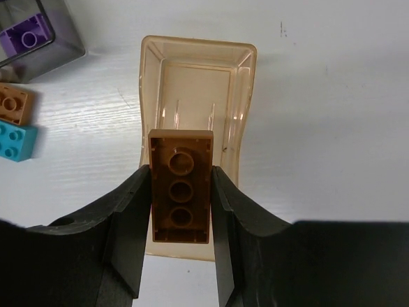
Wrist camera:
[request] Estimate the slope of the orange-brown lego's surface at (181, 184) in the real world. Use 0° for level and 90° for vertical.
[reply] 7°
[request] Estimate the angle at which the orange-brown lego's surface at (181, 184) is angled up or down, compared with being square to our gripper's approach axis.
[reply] up by 37°
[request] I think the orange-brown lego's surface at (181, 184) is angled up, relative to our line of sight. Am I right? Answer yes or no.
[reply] no
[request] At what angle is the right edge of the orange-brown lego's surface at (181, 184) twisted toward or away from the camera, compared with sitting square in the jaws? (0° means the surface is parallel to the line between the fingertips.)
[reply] toward by 1°
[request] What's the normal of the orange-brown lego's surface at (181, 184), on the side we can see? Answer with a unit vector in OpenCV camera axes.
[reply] [0.01, 0.28, -0.96]
